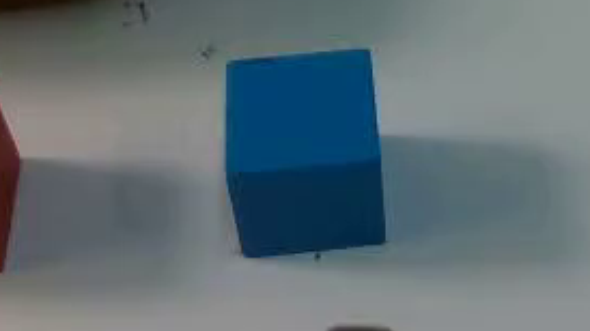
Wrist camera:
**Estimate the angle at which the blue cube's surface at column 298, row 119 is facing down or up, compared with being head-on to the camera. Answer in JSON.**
{"direction": "up", "degrees": 39}

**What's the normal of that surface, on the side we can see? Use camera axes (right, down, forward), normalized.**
[-0.10, -0.59, -0.80]

